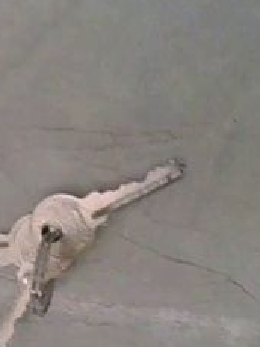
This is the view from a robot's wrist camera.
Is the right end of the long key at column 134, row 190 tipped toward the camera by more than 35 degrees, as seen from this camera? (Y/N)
N
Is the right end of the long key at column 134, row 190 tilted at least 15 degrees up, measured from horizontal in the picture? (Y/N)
Y
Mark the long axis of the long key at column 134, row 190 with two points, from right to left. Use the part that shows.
column 185, row 167 and column 85, row 212
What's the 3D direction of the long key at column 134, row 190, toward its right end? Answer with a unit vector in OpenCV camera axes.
(0.89, -0.41, -0.22)
